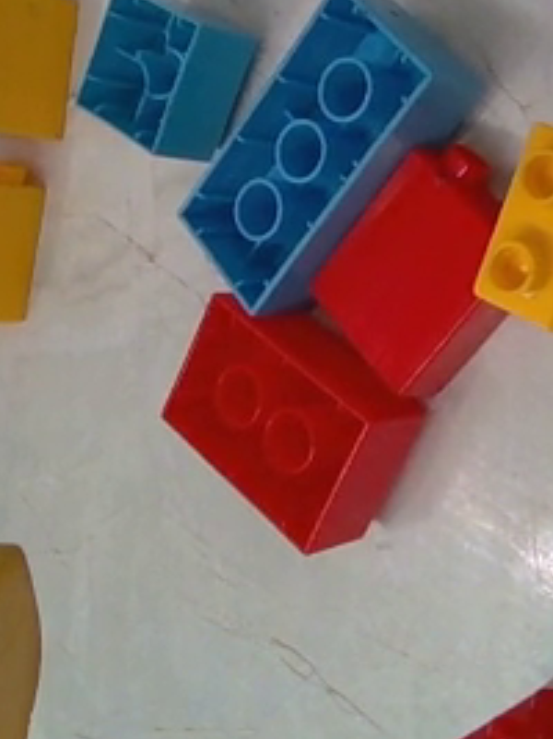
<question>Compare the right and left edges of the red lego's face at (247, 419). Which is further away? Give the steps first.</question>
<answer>Normal (right, down, forward): x=-0.61, y=0.05, z=-0.79
Result: the left edge</answer>
